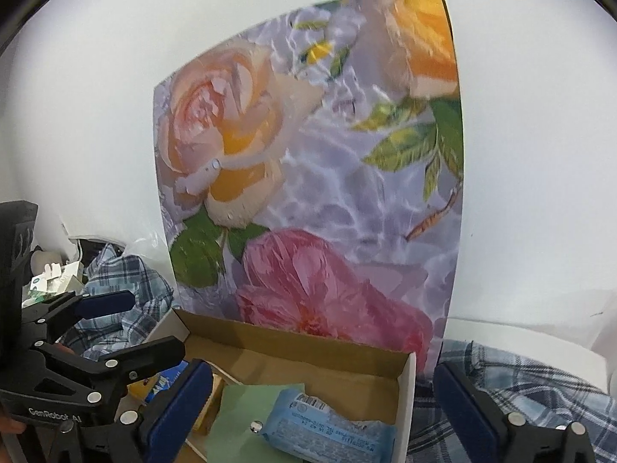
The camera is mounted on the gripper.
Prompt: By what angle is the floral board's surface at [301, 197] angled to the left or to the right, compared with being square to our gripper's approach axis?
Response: 27° left

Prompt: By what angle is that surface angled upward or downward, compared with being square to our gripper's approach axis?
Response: 11° down

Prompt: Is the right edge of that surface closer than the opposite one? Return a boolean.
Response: True

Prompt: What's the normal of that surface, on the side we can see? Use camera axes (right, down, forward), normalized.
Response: [-0.48, 0.22, -0.85]

